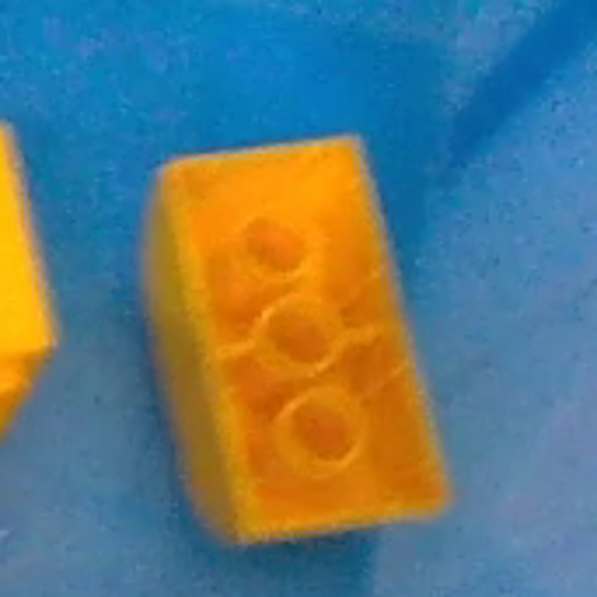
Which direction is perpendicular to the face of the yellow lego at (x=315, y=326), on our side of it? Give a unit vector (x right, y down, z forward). x=0.30, y=-0.38, z=-0.88
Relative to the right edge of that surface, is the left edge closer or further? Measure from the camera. Closer
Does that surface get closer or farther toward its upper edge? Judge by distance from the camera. Farther
